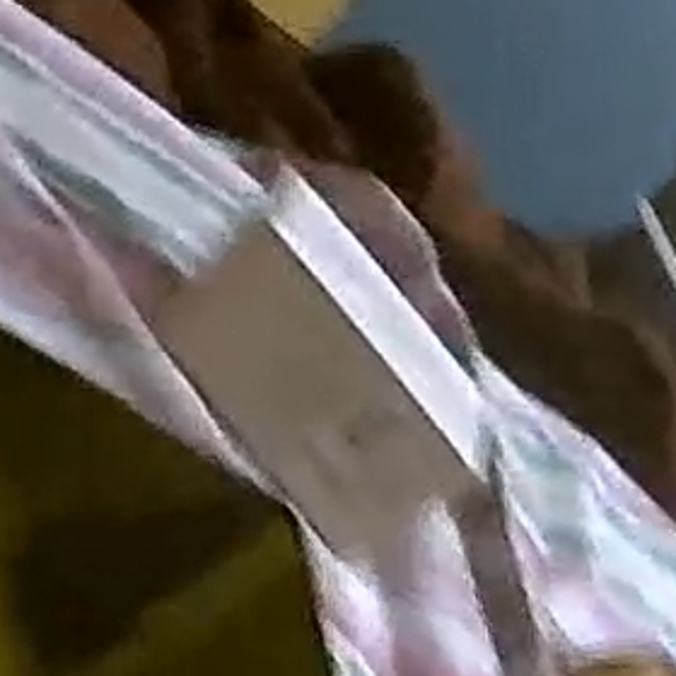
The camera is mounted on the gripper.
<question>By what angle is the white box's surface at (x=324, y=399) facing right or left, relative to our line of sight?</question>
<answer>left by 6°</answer>
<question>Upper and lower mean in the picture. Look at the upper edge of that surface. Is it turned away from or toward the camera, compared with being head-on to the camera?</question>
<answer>toward</answer>
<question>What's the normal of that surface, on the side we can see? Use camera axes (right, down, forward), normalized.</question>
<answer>x=-0.08, y=0.35, z=-0.93</answer>
